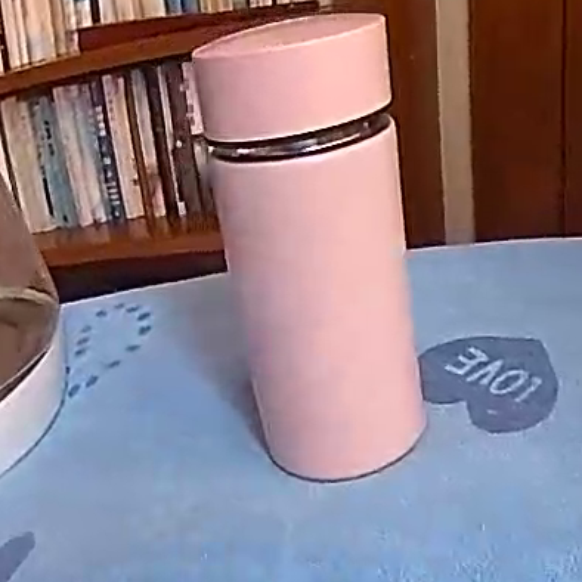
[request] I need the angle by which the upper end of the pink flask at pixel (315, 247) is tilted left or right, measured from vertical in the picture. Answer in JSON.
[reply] {"direction": "left", "degrees": 5}
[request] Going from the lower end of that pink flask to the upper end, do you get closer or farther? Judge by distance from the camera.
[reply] Closer.
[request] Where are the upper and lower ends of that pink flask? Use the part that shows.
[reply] (301, 17) and (342, 479)
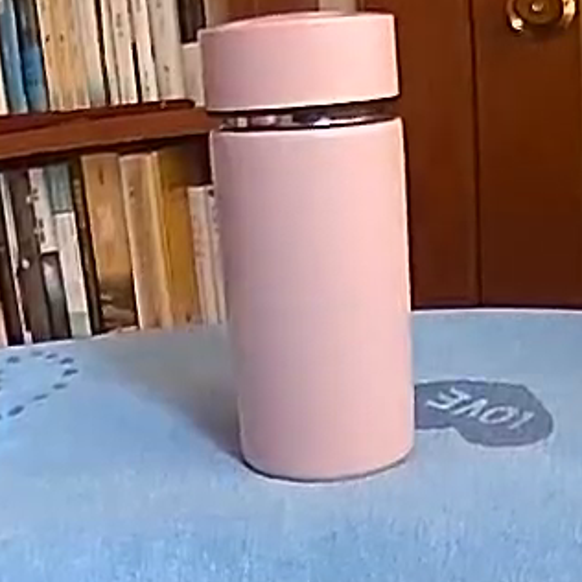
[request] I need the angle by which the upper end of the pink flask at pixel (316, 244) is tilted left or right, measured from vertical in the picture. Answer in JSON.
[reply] {"direction": "left", "degrees": 4}
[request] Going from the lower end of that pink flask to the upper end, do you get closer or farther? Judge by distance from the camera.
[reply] Closer.
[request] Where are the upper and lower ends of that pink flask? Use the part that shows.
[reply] (300, 13) and (332, 479)
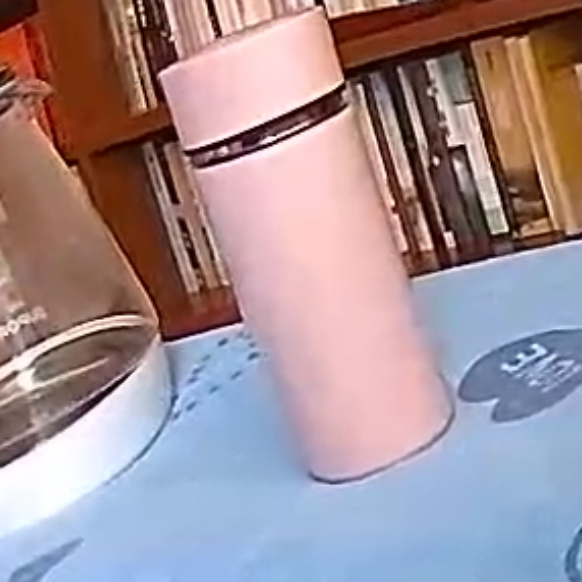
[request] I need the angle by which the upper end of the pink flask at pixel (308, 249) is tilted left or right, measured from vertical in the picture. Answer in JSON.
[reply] {"direction": "left", "degrees": 20}
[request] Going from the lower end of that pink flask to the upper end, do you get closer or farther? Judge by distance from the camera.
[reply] Closer.
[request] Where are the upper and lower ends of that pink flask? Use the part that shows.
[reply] (237, 32) and (393, 463)
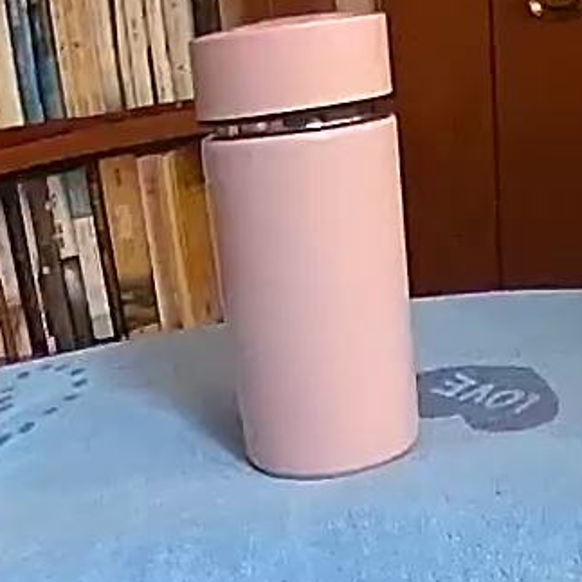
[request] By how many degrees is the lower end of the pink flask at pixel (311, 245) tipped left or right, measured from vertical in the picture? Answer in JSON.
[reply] {"direction": "right", "degrees": 6}
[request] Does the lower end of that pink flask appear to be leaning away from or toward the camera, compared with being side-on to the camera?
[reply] Away.
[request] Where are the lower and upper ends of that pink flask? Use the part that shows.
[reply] (338, 478) and (288, 15)
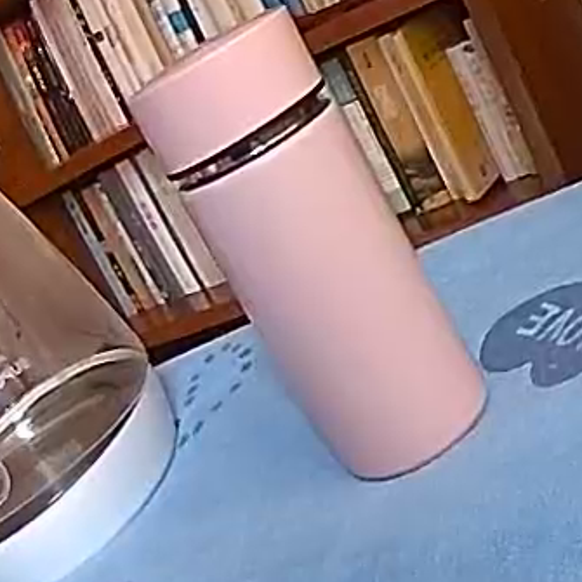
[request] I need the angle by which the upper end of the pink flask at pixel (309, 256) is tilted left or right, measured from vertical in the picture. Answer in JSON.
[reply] {"direction": "left", "degrees": 27}
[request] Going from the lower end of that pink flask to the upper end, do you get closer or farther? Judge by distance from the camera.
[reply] Closer.
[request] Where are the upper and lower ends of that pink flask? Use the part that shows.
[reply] (208, 44) and (423, 463)
